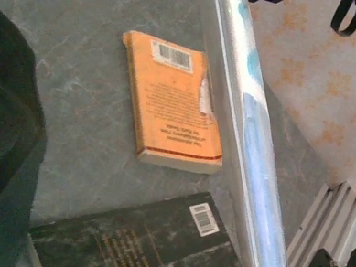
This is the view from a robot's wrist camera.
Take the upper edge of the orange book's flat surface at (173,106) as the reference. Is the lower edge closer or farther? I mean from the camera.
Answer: Closer.
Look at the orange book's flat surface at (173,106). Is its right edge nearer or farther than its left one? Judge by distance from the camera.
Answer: Farther.
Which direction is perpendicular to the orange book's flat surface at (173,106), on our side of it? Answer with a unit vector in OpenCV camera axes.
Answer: x=0.47, y=-0.48, z=-0.74
